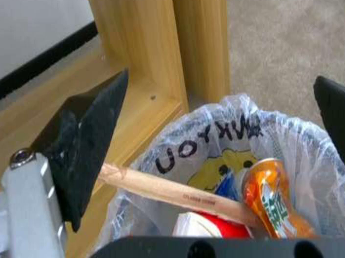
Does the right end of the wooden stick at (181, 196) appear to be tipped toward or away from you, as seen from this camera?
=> away from me
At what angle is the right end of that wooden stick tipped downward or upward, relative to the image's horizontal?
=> 16° downward
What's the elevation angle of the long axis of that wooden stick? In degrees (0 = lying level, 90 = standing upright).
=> 29°
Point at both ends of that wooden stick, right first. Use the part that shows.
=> (261, 219) and (99, 172)
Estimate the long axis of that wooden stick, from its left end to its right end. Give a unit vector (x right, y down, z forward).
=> x=0.96, y=0.26, z=0.12
